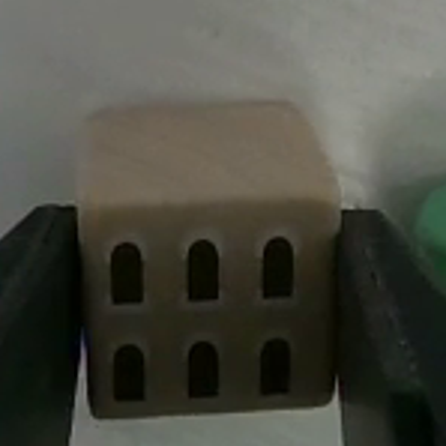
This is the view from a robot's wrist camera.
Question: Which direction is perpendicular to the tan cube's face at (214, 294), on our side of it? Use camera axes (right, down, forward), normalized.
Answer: x=0.09, y=0.39, z=-0.92

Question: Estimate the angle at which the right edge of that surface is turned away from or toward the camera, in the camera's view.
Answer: away from the camera by 5 degrees

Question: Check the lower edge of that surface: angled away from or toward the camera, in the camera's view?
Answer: away from the camera

